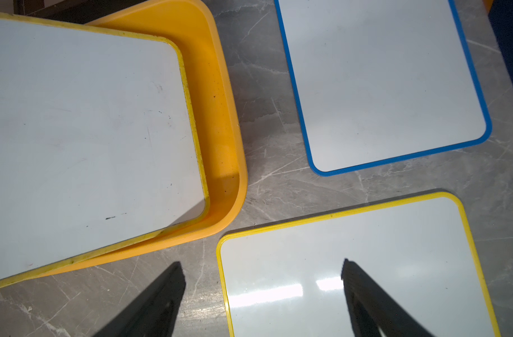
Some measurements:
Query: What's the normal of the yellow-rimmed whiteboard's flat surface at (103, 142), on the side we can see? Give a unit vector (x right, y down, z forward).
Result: [0.53, -0.17, -0.83]
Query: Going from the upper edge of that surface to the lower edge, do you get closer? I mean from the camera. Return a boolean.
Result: true
